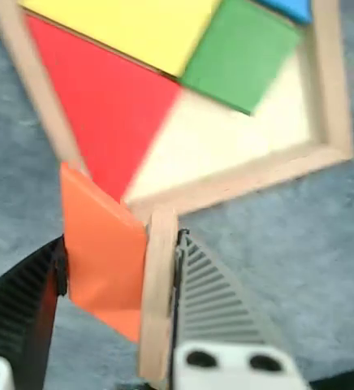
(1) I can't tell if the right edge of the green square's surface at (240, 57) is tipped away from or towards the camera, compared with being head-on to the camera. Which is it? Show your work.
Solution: Normal (right, down, forward): x=0.18, y=0.39, z=-0.90
Result: away from the camera
